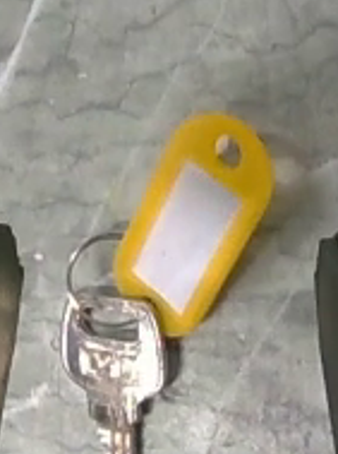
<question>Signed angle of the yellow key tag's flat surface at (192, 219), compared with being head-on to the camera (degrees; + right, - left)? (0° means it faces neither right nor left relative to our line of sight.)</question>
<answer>-34</answer>
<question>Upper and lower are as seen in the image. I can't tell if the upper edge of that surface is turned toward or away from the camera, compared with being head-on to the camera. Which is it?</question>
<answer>toward</answer>
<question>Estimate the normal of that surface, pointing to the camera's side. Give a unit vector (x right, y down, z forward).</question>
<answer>[-0.56, 0.27, -0.78]</answer>
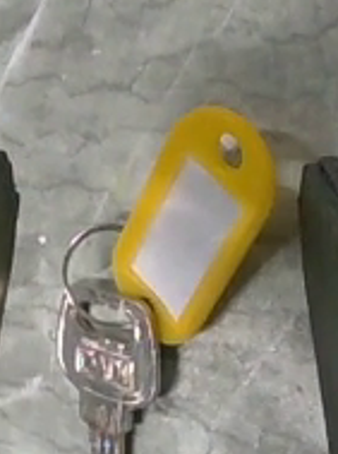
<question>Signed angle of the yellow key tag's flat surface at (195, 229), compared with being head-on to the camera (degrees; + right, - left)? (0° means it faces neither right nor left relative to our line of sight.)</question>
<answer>-42</answer>
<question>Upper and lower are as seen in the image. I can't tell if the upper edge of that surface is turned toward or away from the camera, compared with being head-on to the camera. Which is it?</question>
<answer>toward</answer>
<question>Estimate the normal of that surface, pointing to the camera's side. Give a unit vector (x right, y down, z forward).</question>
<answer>[-0.67, 0.26, -0.69]</answer>
